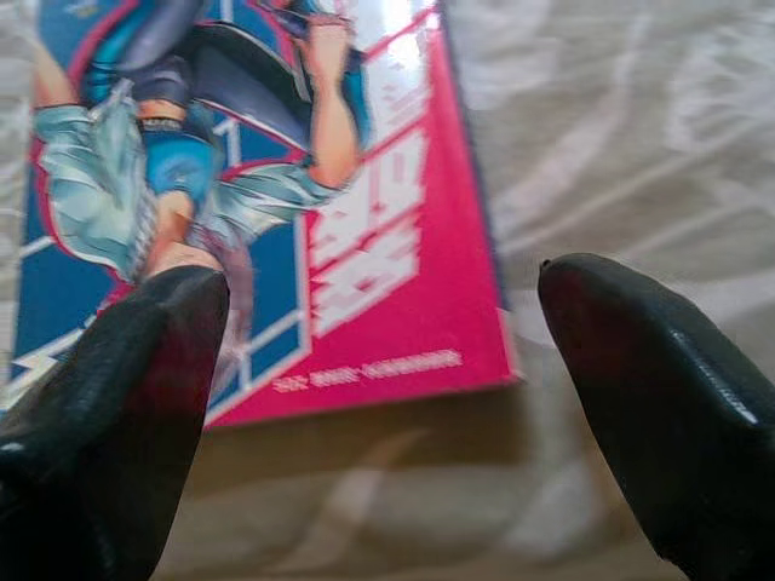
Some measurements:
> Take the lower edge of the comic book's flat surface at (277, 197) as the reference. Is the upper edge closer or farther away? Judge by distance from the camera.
farther away
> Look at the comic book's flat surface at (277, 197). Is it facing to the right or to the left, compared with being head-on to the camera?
left
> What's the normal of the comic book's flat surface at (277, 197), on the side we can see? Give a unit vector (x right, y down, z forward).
[-0.24, -0.26, -0.94]
